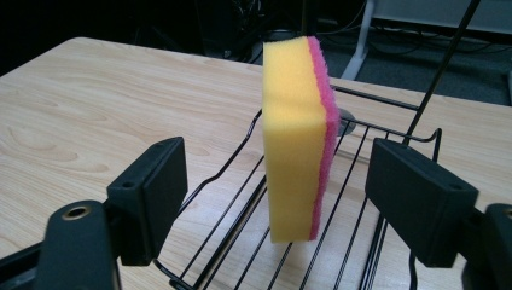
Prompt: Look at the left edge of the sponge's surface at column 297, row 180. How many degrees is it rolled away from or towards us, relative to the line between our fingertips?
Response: Away from us by 4 degrees.

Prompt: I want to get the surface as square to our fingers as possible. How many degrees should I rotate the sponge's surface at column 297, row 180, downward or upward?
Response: Turn it upward by 28 degrees.

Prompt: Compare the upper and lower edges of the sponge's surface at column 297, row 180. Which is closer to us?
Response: The upper edge.

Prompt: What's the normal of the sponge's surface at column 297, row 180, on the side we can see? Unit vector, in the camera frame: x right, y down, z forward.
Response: x=-0.07, y=0.72, z=-0.69

